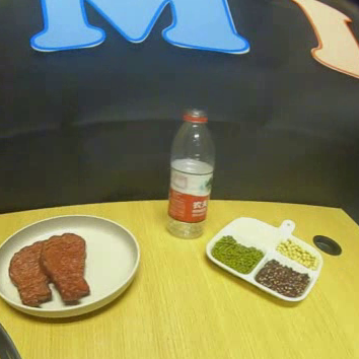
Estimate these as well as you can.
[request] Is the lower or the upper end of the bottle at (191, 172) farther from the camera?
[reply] the lower end
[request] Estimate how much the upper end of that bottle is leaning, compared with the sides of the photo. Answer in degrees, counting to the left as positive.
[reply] -5
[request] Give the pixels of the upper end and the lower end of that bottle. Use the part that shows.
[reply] (195, 108) and (184, 238)
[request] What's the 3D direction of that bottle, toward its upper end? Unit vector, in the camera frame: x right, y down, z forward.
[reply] [0.10, -0.97, -0.22]
